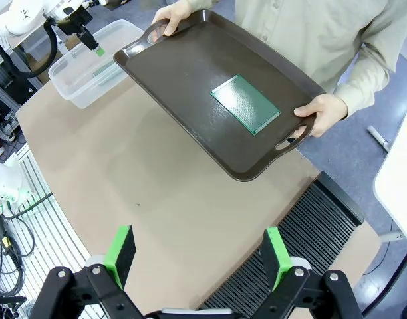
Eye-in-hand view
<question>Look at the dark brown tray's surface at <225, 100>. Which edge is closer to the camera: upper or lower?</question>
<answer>Lower.</answer>
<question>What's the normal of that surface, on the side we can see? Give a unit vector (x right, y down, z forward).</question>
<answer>x=0.02, y=-0.36, z=-0.93</answer>
